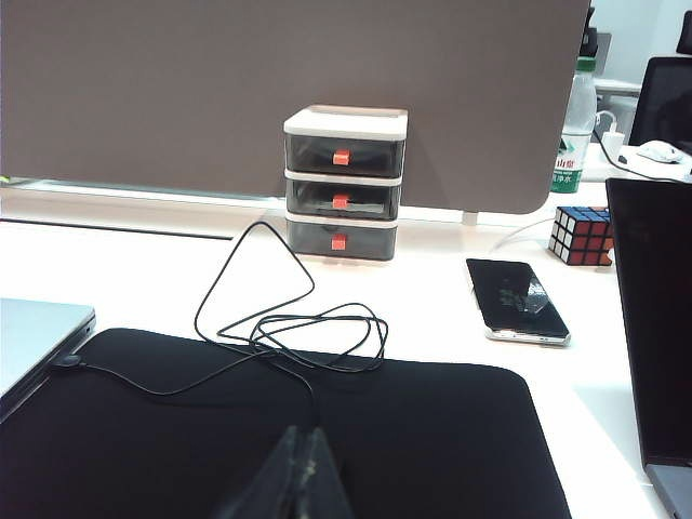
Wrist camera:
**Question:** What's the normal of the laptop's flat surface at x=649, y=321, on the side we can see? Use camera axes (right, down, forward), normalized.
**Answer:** x=-0.21, y=-0.18, z=-0.96

